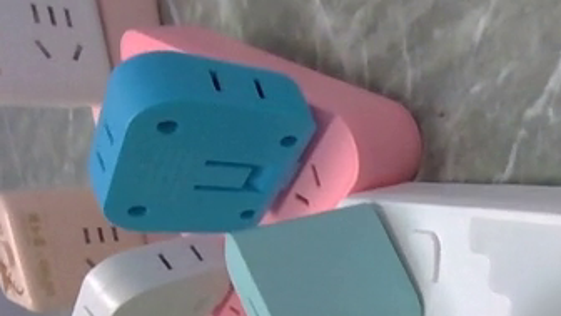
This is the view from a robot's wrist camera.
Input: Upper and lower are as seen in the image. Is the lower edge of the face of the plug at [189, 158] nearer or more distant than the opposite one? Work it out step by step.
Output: Normal (right, down, forward): [0.26, 0.76, -0.60]
Result: more distant
